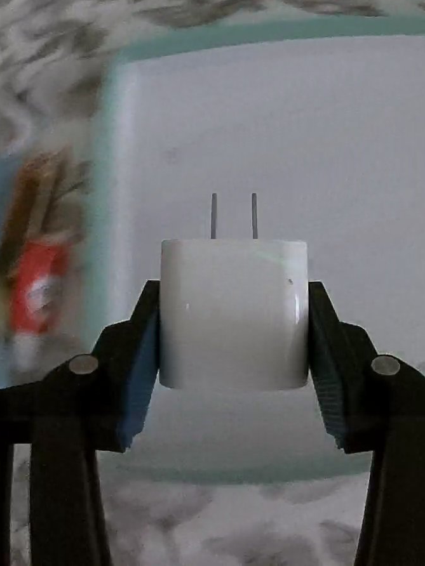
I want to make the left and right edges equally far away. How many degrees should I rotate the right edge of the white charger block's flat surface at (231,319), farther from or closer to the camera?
0 degrees
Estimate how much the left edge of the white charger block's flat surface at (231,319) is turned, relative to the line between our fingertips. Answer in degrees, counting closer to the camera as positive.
-1
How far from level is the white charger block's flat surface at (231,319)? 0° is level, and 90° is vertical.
9 degrees
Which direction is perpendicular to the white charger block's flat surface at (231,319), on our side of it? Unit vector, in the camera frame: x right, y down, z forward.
x=-0.06, y=-0.02, z=-1.00
